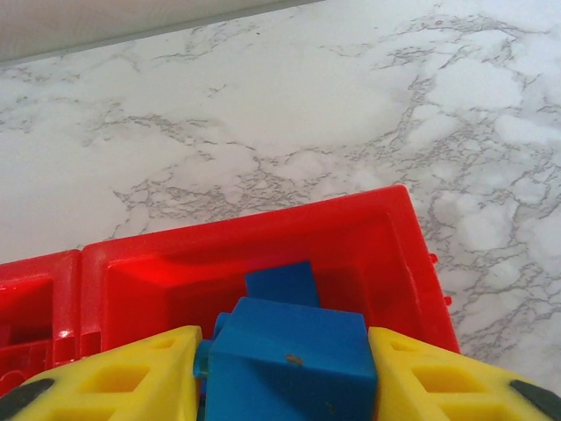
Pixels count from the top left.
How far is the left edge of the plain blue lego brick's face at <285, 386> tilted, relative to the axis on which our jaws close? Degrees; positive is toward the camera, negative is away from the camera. -2
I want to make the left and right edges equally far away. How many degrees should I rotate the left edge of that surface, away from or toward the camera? turn it 2° toward the camera
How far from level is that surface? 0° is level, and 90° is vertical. 24°
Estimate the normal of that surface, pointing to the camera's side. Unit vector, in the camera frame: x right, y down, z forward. [-0.04, 0.05, -1.00]
